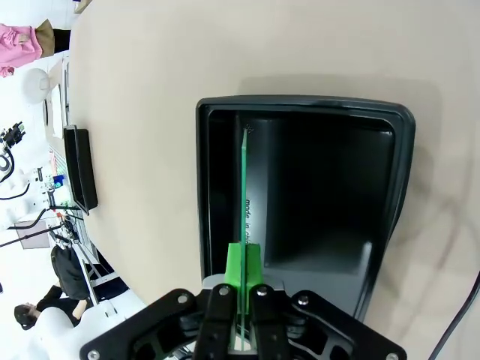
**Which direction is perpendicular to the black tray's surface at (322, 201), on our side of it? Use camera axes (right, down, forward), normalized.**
x=-0.67, y=0.21, z=-0.71

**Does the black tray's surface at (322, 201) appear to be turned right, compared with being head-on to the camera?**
No

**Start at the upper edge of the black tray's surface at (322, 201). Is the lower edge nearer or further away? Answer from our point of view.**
Further away

